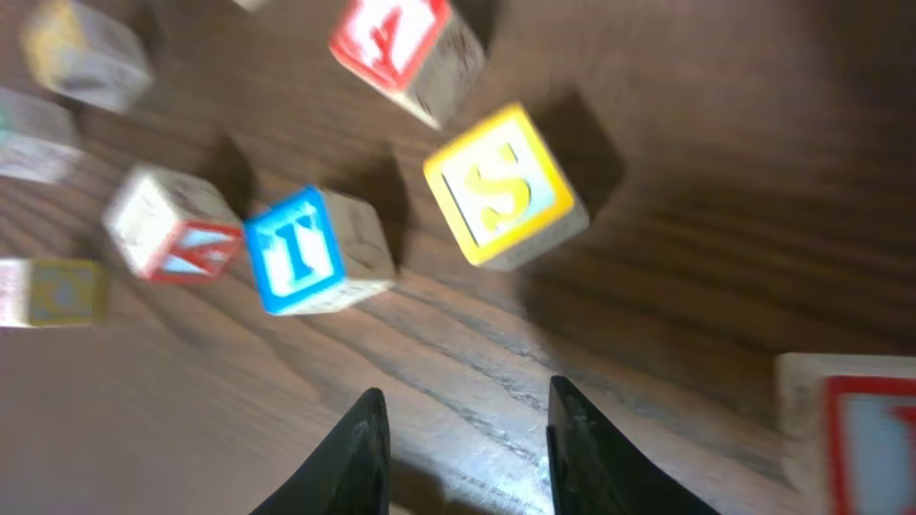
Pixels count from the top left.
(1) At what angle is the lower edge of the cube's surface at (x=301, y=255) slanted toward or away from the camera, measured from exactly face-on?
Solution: 6 deg toward.
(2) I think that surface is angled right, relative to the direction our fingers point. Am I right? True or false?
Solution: False.
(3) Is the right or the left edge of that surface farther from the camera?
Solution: Left.
